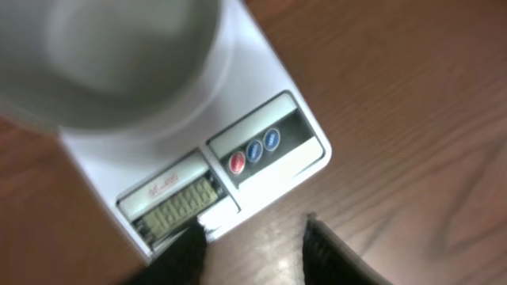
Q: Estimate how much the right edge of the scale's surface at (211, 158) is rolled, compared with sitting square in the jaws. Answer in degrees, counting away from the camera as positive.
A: 6
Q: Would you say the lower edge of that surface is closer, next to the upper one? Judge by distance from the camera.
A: nope
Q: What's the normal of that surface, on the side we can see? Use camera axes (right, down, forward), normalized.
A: [0.10, 0.09, -0.99]
